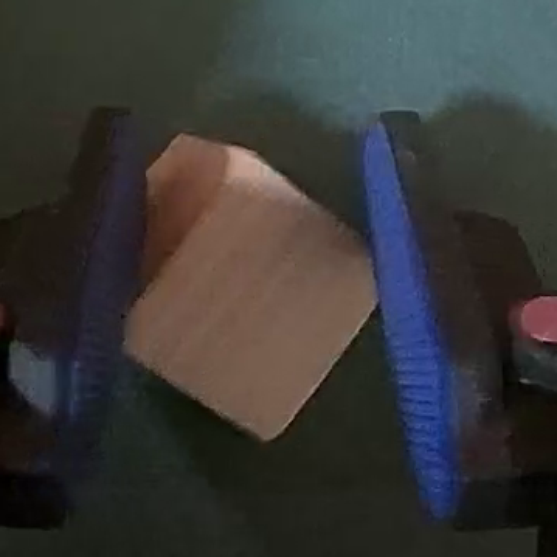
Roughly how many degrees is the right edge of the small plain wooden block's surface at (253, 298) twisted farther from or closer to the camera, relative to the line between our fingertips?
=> 13° farther
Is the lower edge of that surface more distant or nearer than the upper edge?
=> more distant
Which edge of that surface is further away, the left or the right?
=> right
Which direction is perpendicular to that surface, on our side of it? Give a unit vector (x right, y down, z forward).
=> [0.26, 0.15, -0.95]
